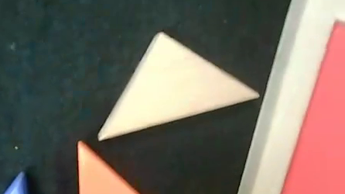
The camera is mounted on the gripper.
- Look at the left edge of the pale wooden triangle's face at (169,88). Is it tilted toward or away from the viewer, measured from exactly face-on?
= toward the viewer
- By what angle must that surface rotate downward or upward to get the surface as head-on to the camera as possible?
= turn it upward by 8 deg
